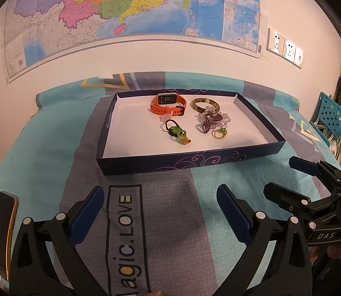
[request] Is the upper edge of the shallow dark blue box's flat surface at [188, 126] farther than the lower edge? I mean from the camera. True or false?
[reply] True
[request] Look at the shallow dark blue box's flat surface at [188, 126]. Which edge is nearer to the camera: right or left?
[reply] Left
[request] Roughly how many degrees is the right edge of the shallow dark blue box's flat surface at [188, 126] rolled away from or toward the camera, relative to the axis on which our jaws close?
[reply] 0 degrees
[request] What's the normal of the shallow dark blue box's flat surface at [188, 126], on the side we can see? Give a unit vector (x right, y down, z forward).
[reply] x=0.07, y=-0.69, z=-0.72
